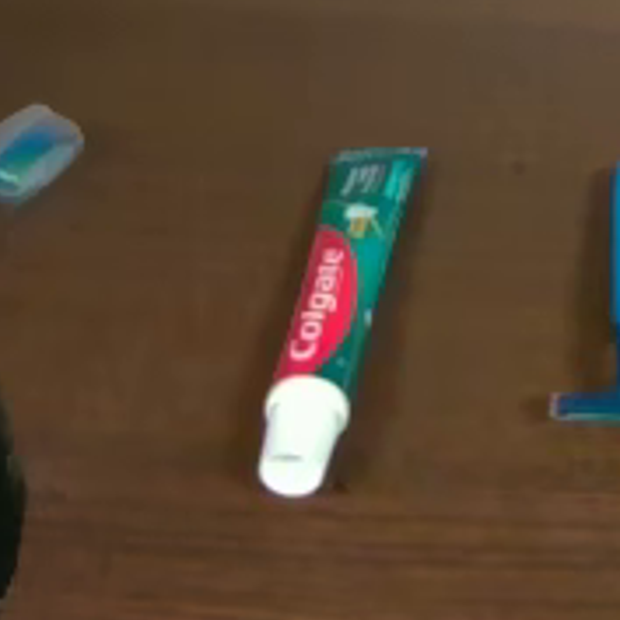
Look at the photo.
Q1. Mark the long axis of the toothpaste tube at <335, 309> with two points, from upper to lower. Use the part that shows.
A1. <384, 140> and <281, 493>

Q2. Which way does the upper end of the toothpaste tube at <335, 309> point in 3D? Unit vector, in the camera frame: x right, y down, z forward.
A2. (0.20, -0.65, 0.73)

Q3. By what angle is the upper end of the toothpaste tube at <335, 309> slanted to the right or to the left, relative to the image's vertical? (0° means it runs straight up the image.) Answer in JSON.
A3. {"direction": "right", "degrees": 16}

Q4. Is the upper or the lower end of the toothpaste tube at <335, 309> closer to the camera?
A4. Lower.

